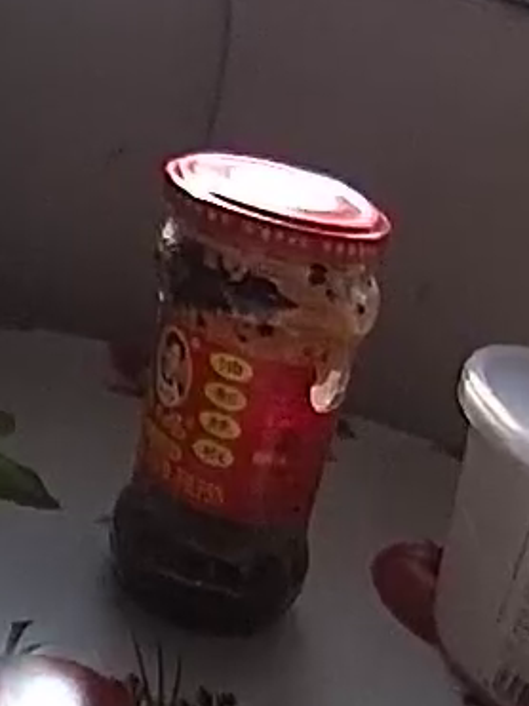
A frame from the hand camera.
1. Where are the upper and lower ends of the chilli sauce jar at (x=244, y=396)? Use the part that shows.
(x=284, y=165) and (x=188, y=626)
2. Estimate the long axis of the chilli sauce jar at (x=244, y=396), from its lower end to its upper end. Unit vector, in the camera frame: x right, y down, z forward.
x=0.23, y=-0.90, z=-0.37
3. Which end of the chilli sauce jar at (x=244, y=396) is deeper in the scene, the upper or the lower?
The lower end.
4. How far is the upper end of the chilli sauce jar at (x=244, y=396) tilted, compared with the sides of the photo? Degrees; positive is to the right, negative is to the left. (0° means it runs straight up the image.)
12
